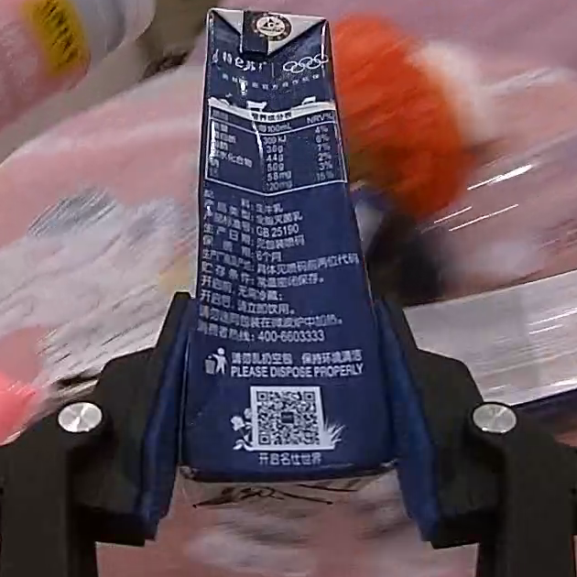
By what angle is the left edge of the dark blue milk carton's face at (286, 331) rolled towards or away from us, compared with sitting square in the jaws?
towards by 3 degrees
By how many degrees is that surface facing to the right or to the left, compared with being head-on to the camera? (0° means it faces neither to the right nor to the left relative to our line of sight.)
right by 3 degrees
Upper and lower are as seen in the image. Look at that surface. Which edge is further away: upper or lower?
upper
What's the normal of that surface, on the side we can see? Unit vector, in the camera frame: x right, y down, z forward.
(0.05, -0.48, -0.87)
